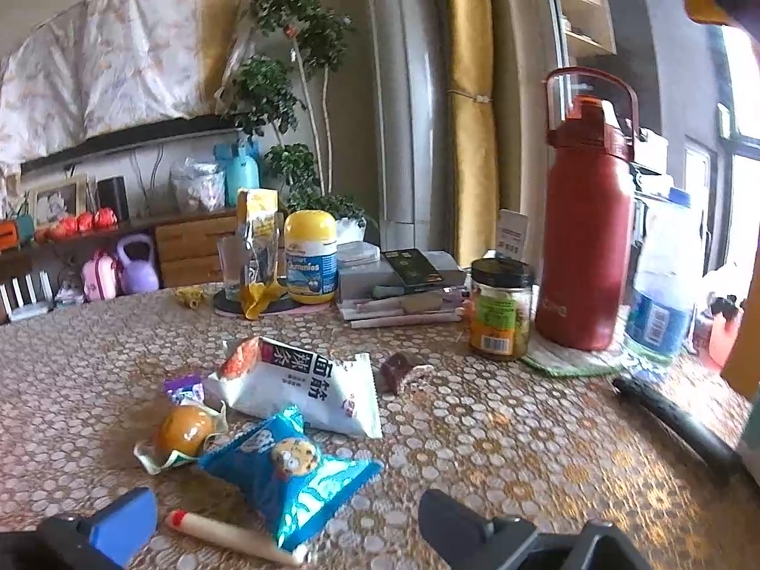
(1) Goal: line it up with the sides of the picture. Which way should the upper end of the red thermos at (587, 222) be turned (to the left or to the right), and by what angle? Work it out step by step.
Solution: Ends: upper (585, 94); lower (572, 349)
Result: turn it 3 degrees left
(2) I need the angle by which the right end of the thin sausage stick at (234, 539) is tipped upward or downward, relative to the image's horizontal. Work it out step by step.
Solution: Ends: right (303, 561); left (165, 514)
Result: 19 degrees down
